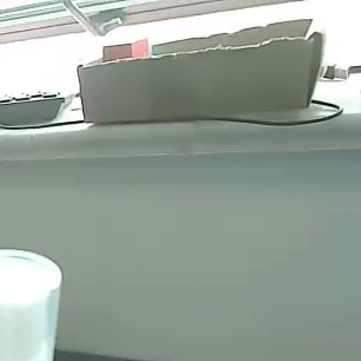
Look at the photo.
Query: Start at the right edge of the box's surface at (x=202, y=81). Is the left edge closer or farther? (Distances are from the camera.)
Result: Farther
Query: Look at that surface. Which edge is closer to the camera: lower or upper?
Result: The upper edge
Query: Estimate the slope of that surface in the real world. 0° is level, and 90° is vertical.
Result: 83°
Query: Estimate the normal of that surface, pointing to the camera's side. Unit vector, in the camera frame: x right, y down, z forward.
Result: x=-0.25, y=0.42, z=-0.87
